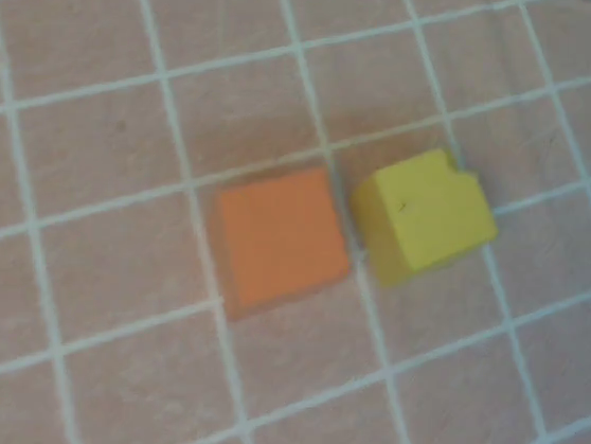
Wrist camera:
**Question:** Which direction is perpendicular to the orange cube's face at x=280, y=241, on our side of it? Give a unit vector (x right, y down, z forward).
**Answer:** x=0.13, y=-0.19, z=-0.97

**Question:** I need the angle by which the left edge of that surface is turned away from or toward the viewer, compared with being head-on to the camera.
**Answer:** 7° toward the viewer

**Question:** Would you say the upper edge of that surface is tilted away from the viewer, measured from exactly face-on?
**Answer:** yes

